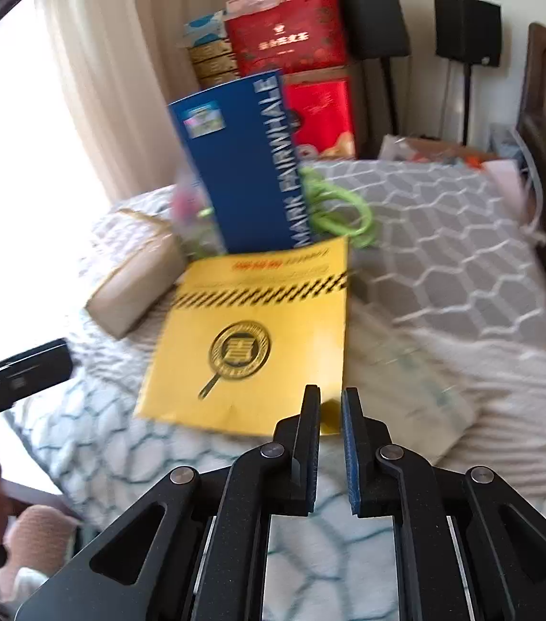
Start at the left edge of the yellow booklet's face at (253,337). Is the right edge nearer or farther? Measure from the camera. Nearer.
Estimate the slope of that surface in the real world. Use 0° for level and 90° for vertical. 7°.
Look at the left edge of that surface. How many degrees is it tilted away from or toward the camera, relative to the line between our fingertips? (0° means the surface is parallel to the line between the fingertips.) 13° away from the camera.
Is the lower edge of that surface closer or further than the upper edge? Closer.
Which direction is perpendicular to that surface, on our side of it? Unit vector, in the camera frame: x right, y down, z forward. (-0.38, -0.55, -0.75)
